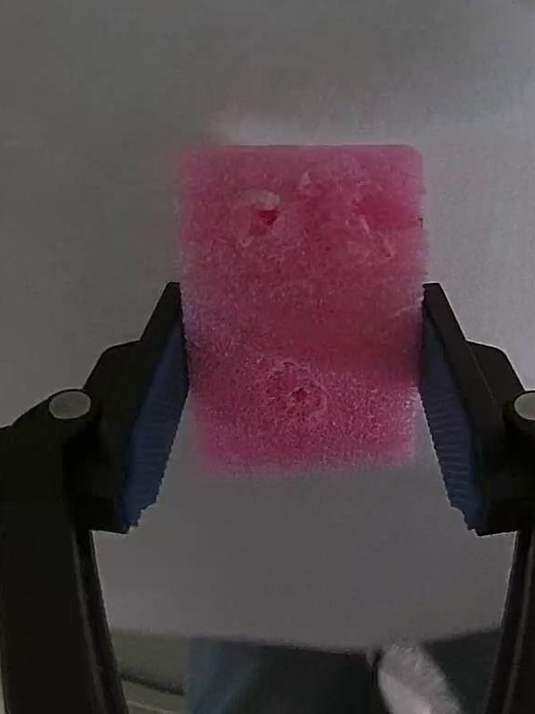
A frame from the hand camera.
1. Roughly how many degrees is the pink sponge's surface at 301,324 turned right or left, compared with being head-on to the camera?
3 deg right
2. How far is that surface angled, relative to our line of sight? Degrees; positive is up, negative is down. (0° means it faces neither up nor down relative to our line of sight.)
-21
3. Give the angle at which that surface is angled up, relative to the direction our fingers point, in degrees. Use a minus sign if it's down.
12
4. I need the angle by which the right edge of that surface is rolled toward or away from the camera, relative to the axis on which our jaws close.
2 deg away from the camera
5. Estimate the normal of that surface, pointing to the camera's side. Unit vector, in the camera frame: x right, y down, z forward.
x=-0.01, y=0.41, z=-0.91
